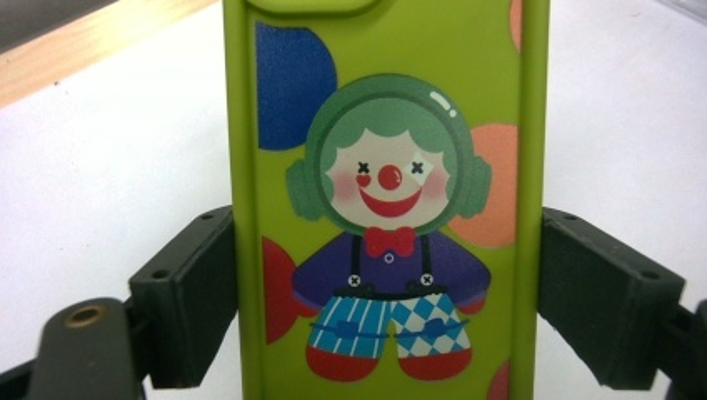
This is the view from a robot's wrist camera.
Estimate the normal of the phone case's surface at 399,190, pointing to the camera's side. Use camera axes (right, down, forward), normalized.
[0.00, 0.12, -0.99]
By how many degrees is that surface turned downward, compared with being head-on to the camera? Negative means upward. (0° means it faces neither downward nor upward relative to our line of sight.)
5
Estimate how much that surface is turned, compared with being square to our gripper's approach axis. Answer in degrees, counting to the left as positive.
0
